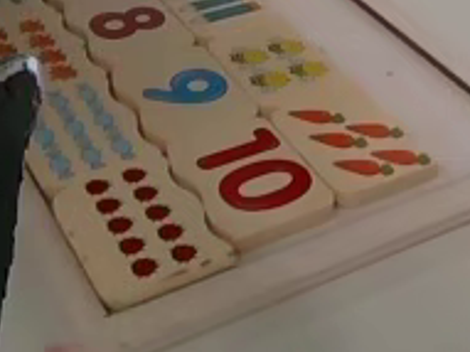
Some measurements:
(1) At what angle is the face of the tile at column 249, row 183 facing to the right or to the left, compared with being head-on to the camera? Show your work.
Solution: Normal (right, down, forward): x=0.03, y=-0.75, z=-0.66
Result: 3° to the right
